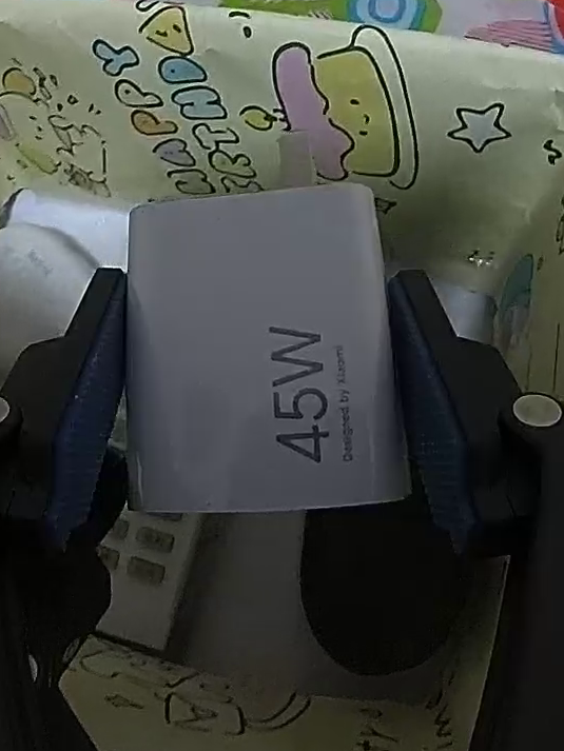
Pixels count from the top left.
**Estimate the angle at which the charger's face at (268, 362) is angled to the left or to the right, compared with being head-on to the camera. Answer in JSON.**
{"direction": "left", "degrees": 9}

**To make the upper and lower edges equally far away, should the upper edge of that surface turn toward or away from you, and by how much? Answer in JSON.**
{"turn": "toward", "degrees": 8}

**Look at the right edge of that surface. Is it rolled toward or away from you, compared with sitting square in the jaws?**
toward

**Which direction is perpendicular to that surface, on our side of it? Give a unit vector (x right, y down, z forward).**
[-0.14, -0.11, -0.98]

